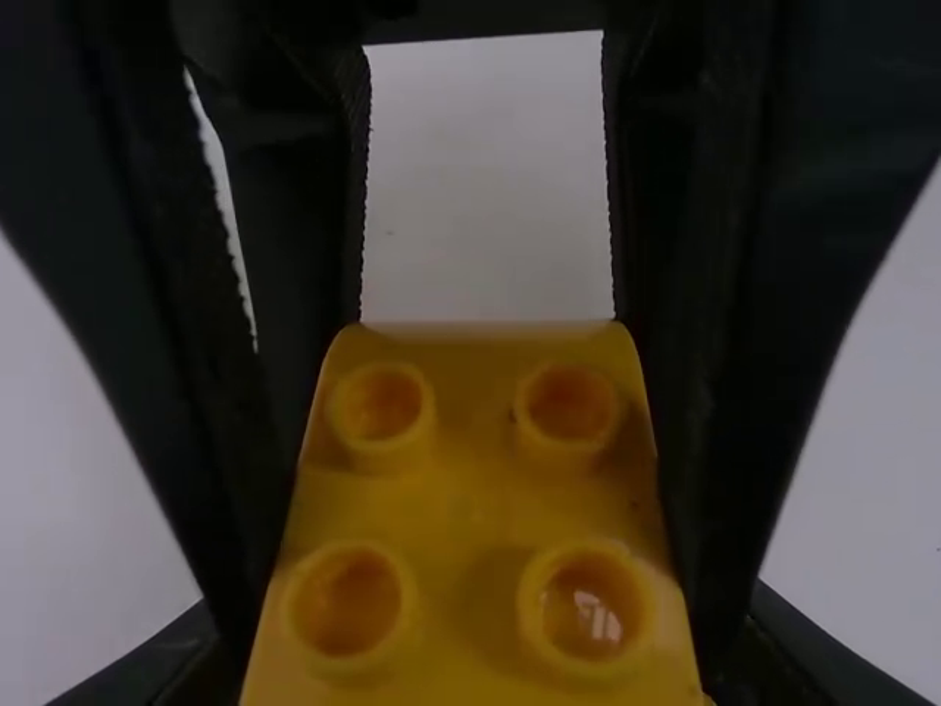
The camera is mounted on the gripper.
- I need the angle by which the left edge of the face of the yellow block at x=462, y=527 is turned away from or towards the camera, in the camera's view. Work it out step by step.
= Normal (right, down, forward): [-0.04, -0.52, -0.86]
Result: 3 deg away from the camera
